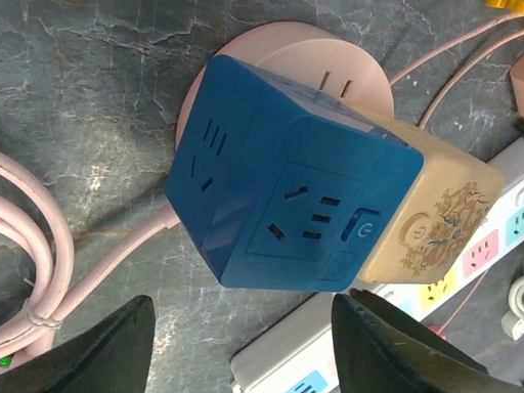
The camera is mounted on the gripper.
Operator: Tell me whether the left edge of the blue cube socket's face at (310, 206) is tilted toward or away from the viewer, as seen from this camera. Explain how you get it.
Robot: Normal (right, down, forward): x=0.44, y=0.46, z=-0.77
Result: toward the viewer
